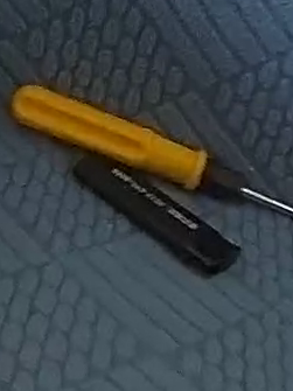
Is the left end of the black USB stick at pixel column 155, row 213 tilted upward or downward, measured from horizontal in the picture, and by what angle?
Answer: 36 degrees up
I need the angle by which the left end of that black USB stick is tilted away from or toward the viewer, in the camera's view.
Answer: 20 degrees away
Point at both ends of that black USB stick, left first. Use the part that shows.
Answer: column 78, row 157 and column 232, row 269
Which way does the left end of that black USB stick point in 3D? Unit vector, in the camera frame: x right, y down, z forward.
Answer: x=-0.76, y=-0.55, z=0.35
